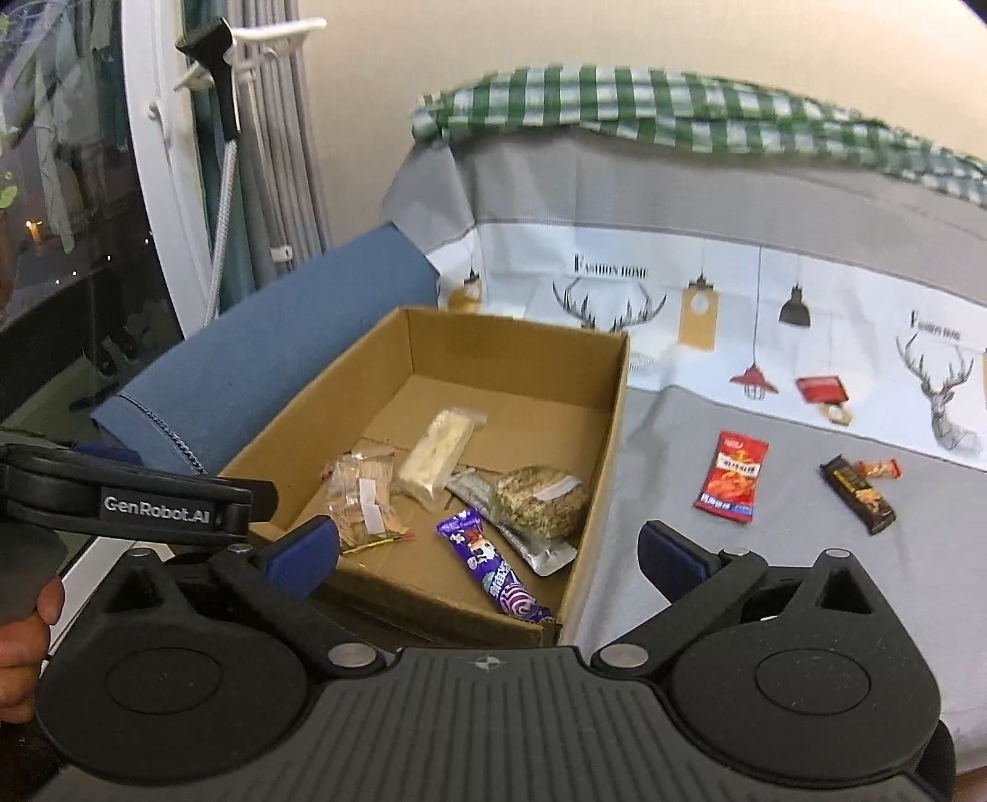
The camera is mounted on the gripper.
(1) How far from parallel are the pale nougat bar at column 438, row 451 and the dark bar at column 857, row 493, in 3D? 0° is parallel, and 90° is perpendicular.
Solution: 31°
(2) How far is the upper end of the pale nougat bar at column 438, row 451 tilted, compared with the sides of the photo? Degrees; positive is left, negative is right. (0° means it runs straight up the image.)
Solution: -33
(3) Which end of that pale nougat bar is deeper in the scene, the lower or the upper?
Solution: upper
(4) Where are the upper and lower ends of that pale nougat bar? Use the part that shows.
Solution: column 469, row 404 and column 407, row 499
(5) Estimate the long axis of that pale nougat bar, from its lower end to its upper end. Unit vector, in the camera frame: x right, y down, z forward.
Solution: [0.36, -0.60, 0.71]
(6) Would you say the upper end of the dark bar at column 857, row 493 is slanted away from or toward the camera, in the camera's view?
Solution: away
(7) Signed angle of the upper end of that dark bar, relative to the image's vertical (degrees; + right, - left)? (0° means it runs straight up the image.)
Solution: -39
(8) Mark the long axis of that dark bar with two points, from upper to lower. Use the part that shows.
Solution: column 827, row 458 and column 886, row 530
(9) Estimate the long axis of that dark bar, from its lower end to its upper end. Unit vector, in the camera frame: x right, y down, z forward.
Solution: [-0.16, -0.55, 0.82]
